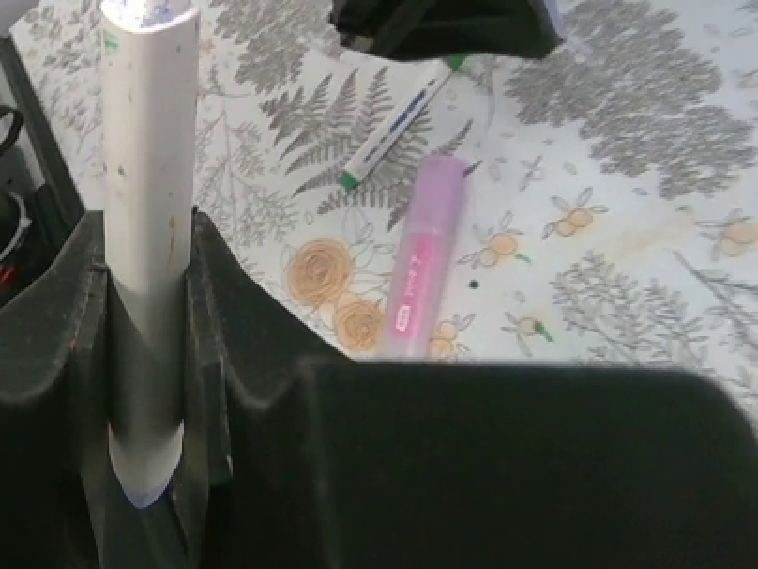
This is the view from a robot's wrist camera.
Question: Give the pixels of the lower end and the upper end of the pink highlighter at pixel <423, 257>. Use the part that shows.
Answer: <400, 362> and <445, 155>

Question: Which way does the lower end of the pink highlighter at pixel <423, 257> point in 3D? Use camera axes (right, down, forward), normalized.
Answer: [-0.24, 0.94, -0.25]

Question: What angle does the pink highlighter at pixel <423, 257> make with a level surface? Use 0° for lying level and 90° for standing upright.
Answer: 3°

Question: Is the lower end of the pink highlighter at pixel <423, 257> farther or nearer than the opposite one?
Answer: Nearer

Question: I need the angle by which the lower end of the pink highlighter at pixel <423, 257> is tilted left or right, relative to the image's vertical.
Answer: 12° left

